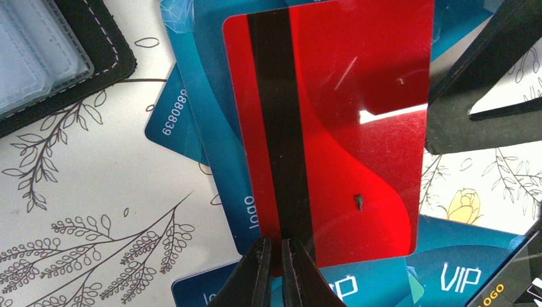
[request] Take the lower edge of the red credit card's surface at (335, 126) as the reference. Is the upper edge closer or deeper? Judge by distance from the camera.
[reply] closer
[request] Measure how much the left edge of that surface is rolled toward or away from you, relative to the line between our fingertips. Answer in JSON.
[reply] {"direction": "toward", "degrees": 1}
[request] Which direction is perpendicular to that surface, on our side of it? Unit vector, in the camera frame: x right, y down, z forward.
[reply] x=0.00, y=0.37, z=-0.93
